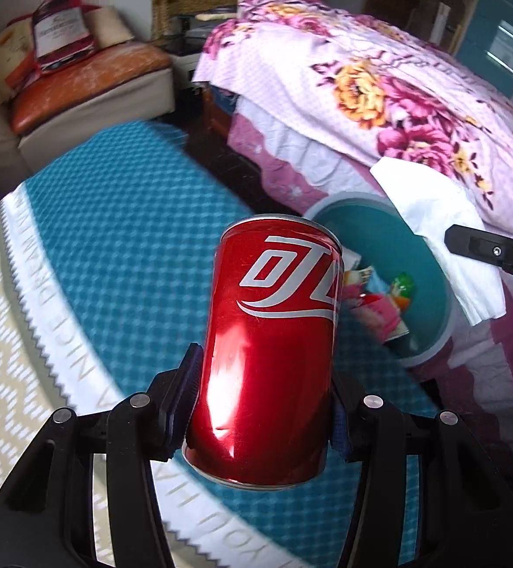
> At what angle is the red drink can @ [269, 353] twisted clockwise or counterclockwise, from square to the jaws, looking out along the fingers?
8 degrees clockwise
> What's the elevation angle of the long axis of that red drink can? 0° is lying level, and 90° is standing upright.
9 degrees
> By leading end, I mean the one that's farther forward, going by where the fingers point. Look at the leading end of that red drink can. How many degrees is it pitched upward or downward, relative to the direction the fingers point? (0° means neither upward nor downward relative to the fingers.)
58 degrees upward
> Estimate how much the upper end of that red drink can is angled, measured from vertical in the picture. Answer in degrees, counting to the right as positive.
7
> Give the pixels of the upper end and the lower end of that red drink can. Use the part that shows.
[284, 215] and [251, 489]
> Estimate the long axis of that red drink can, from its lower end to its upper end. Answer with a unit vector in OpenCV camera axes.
[0.12, -0.95, 0.29]
